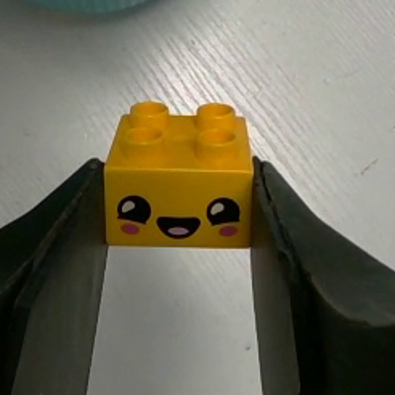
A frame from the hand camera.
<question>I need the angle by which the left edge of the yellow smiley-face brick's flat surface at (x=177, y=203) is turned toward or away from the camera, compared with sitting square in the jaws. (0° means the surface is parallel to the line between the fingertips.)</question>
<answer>toward the camera by 1°</answer>
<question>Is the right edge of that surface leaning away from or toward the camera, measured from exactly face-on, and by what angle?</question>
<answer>toward the camera by 2°</answer>
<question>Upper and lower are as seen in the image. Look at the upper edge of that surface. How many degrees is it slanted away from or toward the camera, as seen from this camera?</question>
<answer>toward the camera by 30°</answer>
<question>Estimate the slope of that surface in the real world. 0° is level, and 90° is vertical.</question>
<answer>30°</answer>
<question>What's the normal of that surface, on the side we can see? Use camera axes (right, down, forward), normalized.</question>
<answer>(0.00, 0.49, -0.87)</answer>
